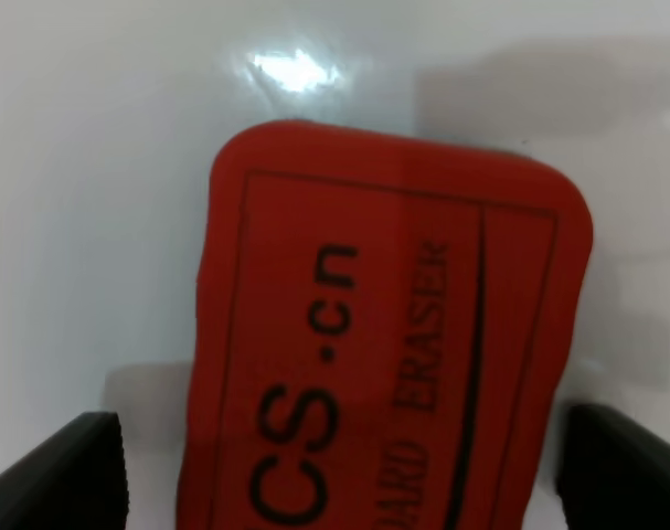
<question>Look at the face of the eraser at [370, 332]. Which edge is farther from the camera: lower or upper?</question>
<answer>The lower edge.</answer>
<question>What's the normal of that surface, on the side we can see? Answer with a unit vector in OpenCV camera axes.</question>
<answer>x=-0.04, y=0.17, z=-0.99</answer>
